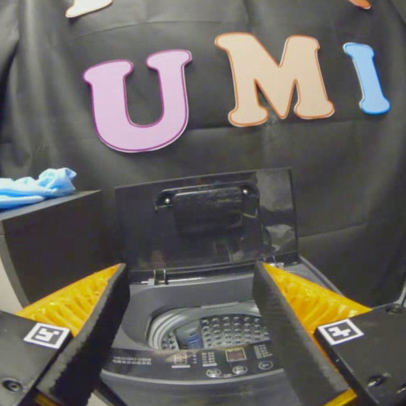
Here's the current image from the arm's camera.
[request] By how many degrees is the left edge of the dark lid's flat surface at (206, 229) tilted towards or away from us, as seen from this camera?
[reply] Towards by 3 deg.
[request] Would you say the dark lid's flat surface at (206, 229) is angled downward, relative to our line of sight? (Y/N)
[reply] Y
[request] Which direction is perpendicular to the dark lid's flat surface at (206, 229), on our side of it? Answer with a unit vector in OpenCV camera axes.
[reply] (0.04, 0.17, -0.99)
